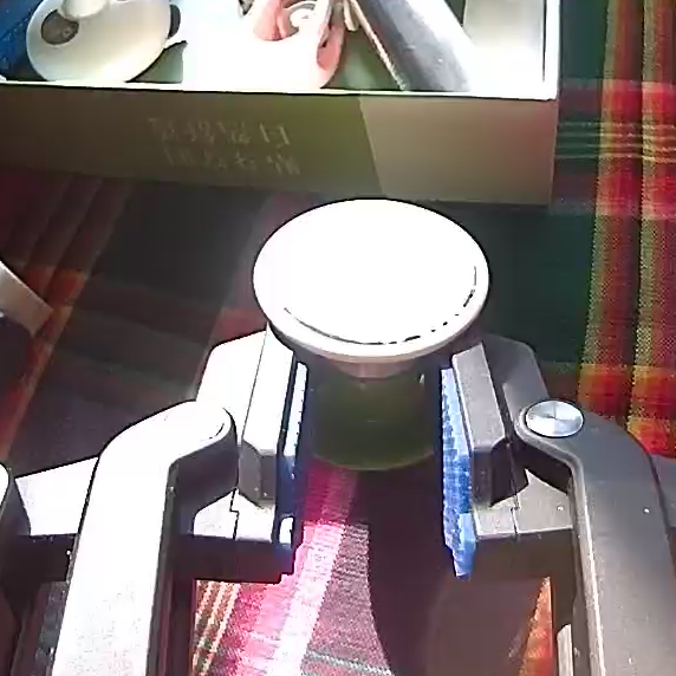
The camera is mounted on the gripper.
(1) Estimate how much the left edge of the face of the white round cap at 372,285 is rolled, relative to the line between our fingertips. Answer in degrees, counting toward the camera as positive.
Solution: -5
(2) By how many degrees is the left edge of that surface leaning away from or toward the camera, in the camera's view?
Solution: 6 degrees away from the camera
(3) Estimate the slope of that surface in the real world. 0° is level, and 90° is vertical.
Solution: 13 degrees
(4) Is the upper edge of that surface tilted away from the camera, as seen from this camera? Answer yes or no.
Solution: yes
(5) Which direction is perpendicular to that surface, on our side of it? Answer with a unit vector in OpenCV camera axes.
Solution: x=-0.10, y=-0.61, z=-0.79
